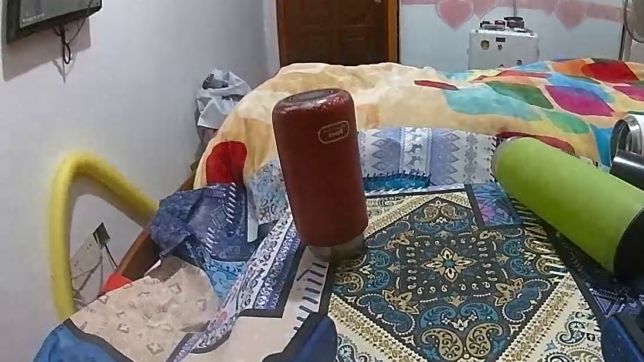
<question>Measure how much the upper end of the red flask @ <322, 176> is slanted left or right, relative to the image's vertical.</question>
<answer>9° left.</answer>
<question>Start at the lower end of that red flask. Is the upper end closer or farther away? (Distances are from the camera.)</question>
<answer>Closer.</answer>
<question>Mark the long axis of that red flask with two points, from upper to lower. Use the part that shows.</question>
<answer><311, 90> and <339, 262></answer>
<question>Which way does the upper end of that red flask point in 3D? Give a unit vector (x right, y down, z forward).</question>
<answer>x=-0.16, y=-0.91, z=-0.39</answer>
